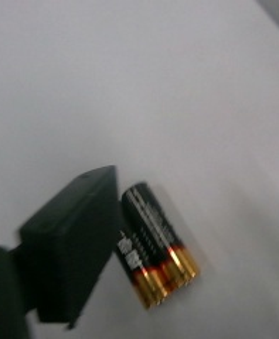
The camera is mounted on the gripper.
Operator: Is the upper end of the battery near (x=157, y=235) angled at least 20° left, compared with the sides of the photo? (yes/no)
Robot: yes
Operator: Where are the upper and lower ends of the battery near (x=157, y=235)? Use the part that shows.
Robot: (x=126, y=189) and (x=188, y=282)
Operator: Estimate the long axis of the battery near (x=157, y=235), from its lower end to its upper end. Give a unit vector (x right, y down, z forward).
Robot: [-0.52, -0.79, 0.32]
